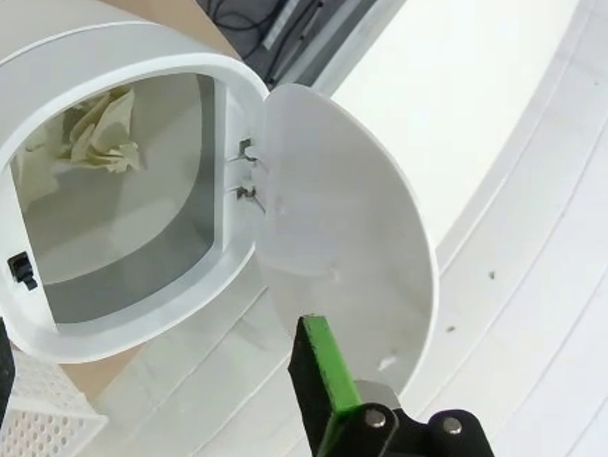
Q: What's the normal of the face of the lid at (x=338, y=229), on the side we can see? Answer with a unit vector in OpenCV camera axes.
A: x=-0.86, y=0.25, z=-0.44
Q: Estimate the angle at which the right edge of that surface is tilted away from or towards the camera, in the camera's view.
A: Towards by 59°.
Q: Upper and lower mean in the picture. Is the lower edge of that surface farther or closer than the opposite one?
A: Farther.
